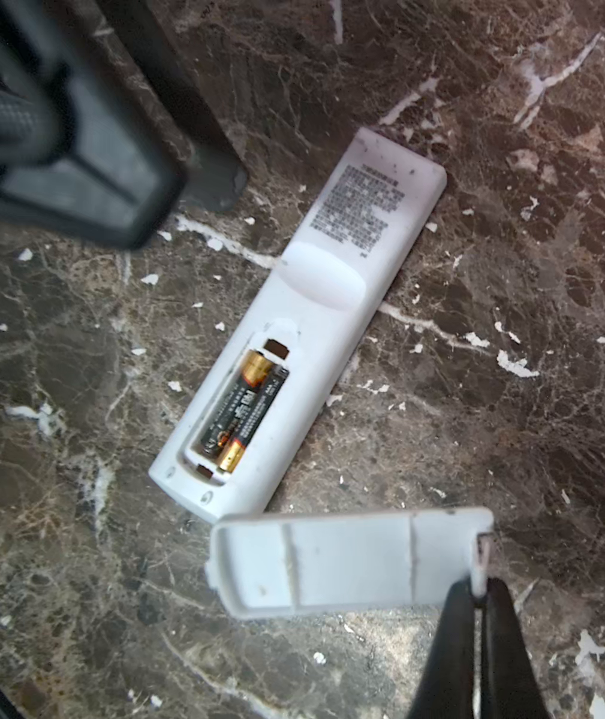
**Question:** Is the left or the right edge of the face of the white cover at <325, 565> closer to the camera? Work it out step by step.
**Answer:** Normal (right, down, forward): [-0.28, 0.21, -0.94]
Result: the right edge

